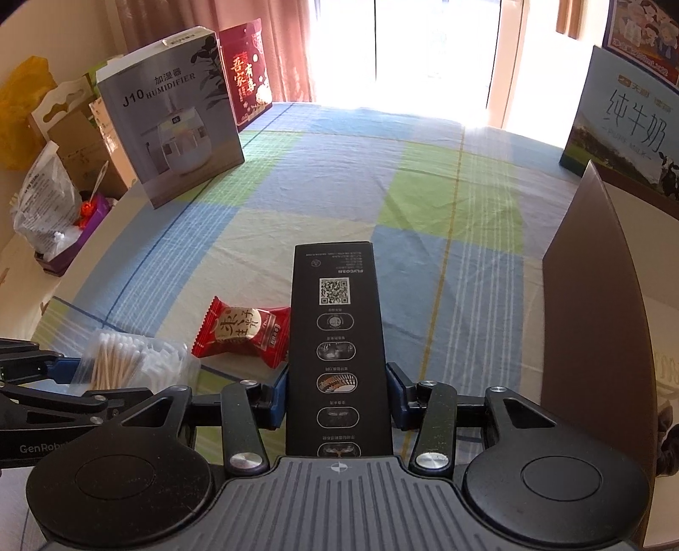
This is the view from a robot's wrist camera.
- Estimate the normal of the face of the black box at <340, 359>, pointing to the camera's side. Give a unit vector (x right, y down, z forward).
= [-0.03, -0.62, -0.78]
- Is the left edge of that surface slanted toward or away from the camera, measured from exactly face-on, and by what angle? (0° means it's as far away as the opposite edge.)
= 2° away from the camera.
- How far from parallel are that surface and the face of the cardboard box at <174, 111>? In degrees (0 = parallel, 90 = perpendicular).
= 89°.
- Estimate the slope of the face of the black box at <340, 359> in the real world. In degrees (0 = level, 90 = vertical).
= 2°.
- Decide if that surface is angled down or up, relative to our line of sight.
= Up.
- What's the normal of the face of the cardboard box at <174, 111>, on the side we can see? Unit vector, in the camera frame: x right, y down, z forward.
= [0.59, 0.63, -0.50]
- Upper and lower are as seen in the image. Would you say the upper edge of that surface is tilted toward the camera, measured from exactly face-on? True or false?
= True.
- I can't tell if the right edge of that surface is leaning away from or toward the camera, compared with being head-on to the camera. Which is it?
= Away from the camera.
